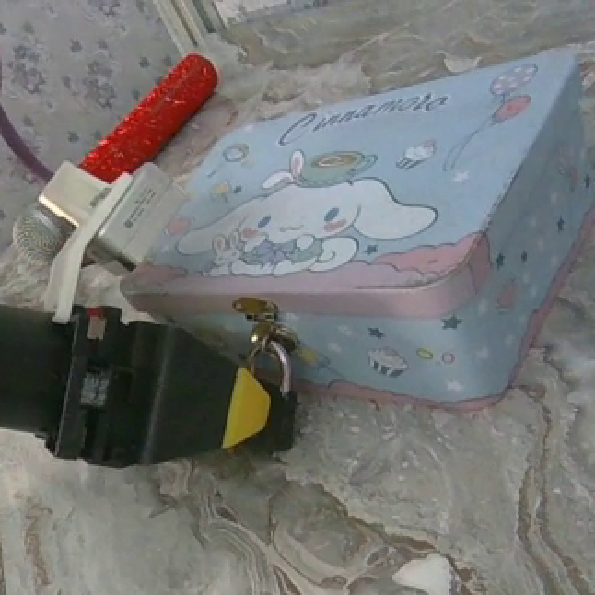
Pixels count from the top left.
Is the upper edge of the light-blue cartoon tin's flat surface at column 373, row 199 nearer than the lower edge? Nope.
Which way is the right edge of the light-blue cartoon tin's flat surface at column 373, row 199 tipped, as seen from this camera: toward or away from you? Toward.
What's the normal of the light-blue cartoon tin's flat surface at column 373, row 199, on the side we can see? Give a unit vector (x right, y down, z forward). x=-0.40, y=-0.69, z=-0.61
